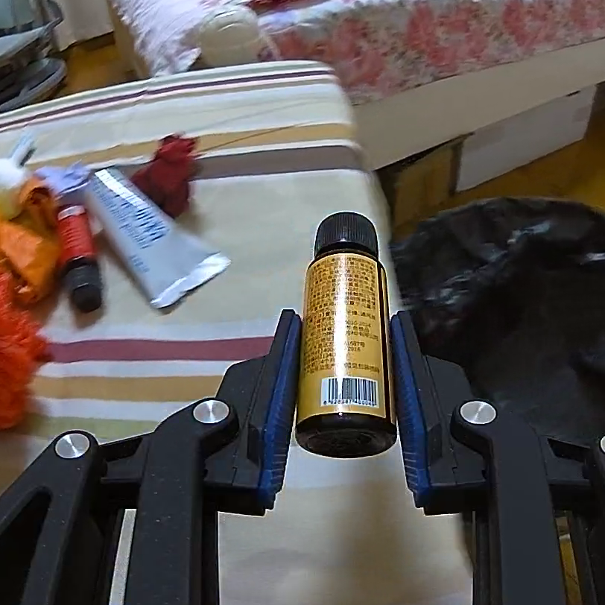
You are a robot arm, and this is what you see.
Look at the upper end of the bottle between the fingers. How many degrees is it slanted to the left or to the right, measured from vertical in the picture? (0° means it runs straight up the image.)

2 degrees to the right

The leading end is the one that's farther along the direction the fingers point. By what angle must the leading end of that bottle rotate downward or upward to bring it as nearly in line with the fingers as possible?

Turn it 27 degrees downward

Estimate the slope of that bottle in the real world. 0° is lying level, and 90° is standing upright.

1 degree

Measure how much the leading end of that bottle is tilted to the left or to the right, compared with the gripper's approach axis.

1 degree to the right

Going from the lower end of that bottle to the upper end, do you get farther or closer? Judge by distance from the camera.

Farther

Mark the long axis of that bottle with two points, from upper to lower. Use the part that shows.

(349, 212) and (342, 458)

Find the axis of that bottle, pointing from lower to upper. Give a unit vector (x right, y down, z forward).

[0.09, -0.80, 0.59]

